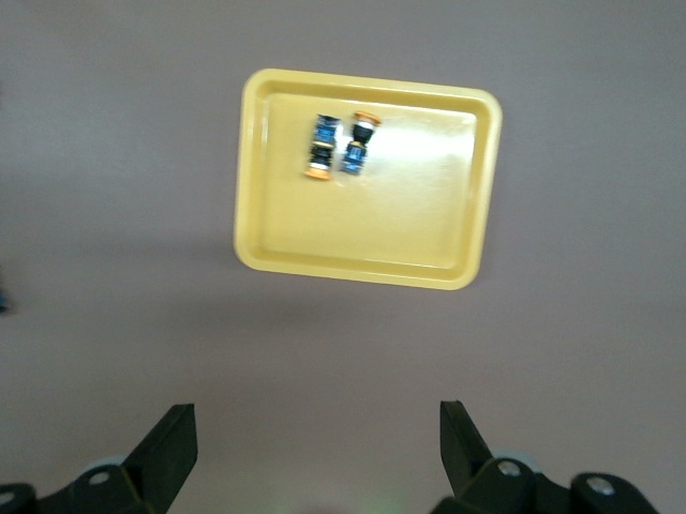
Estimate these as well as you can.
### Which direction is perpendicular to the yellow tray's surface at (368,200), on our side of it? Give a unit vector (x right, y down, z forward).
x=-0.05, y=0.17, z=-0.98

